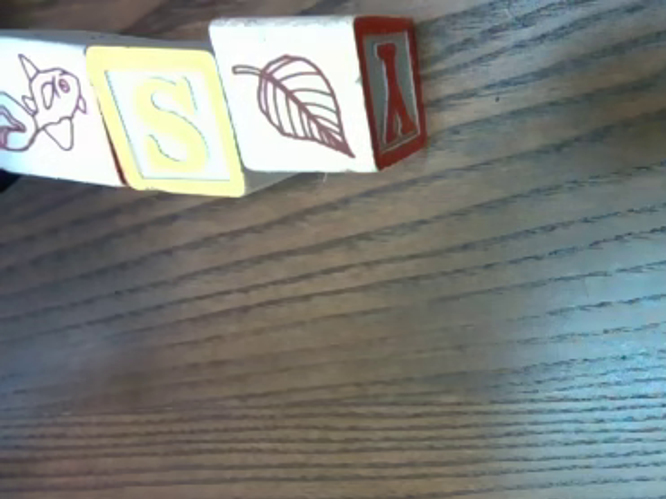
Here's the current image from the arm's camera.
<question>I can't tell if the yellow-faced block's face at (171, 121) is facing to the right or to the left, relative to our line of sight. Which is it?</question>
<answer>Left.</answer>
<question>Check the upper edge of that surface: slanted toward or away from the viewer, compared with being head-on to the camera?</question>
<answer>Toward.</answer>
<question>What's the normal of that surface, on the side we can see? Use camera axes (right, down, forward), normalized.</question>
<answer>(-0.45, 0.42, -0.79)</answer>
